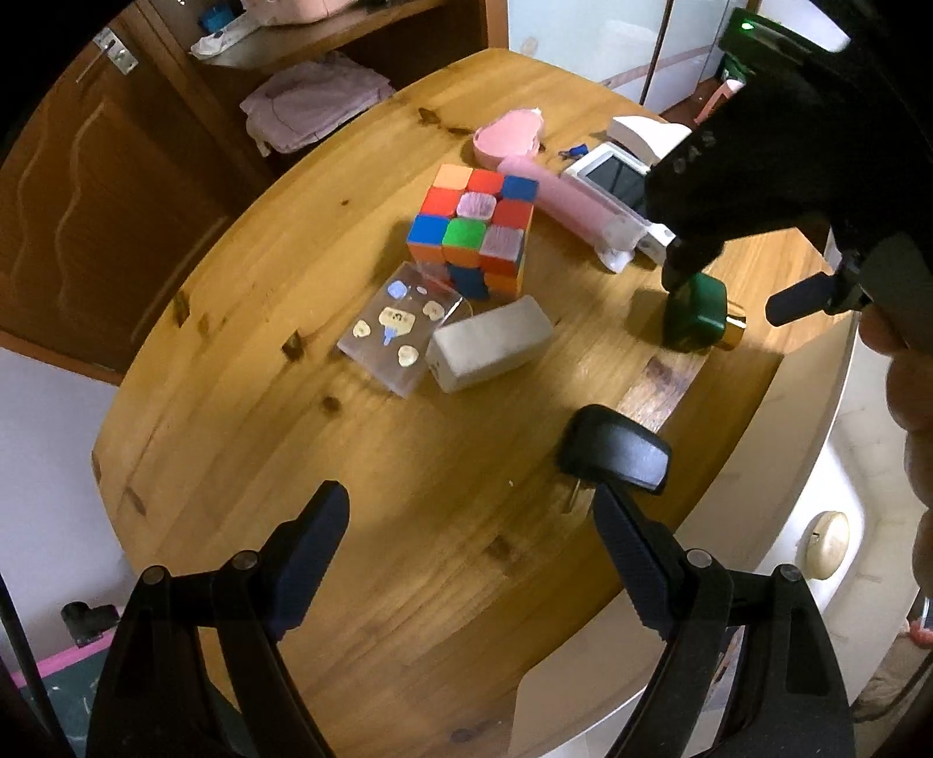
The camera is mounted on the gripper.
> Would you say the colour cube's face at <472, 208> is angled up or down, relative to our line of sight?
Up
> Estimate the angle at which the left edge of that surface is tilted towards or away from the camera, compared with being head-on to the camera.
Away by 5°
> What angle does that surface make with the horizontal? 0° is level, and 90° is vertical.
1°
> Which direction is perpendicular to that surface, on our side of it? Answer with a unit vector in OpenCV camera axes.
x=-0.08, y=-0.21, z=-0.98
